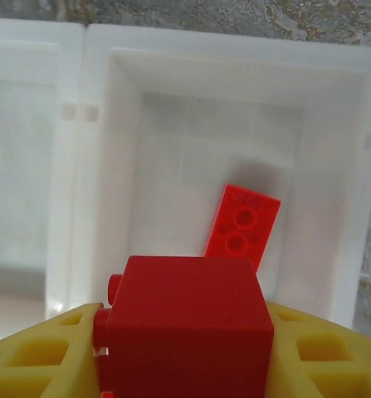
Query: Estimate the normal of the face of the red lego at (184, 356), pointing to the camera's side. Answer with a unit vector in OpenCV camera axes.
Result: [-0.01, 0.24, -0.97]
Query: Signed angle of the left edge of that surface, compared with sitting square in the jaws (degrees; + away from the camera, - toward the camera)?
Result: 2
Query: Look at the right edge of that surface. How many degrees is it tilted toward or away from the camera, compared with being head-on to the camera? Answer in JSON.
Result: {"direction": "toward", "degrees": 1}
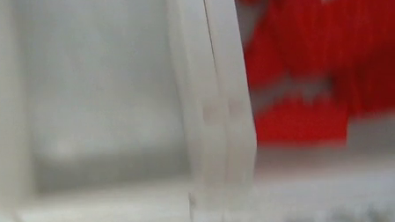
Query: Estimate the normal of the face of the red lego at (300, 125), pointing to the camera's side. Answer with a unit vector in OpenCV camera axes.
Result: [0.12, -0.11, -0.99]
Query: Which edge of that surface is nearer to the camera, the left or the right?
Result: Left
